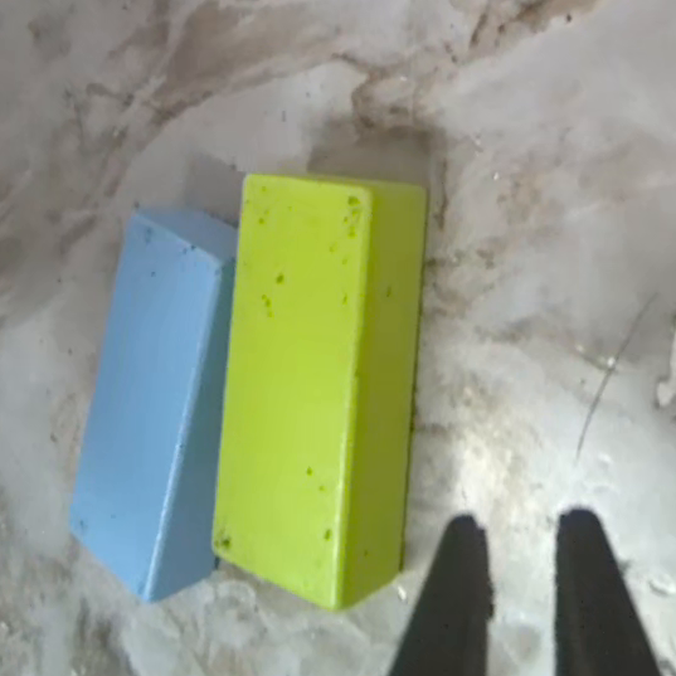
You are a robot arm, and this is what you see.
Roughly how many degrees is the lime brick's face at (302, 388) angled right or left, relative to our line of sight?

left by 47°

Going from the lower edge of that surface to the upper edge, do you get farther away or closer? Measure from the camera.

closer

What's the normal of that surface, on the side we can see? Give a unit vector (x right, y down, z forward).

[-0.70, 0.12, -0.71]

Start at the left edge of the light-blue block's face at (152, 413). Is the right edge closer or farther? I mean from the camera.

closer

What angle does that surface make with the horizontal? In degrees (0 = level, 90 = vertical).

0°

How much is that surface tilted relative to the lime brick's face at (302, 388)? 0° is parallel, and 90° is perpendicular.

0°

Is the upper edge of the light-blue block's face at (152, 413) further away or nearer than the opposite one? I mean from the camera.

nearer

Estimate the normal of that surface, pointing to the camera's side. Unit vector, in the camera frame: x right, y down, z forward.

[-0.70, 0.12, -0.71]

